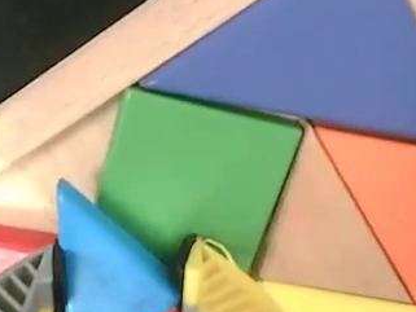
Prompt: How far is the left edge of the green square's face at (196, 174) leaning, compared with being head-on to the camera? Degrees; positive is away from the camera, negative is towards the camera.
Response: -7

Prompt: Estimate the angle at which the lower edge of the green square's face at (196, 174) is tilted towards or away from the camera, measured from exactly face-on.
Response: Away by 22°

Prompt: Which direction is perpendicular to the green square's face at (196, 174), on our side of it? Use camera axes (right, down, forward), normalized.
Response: x=0.13, y=0.35, z=-0.93

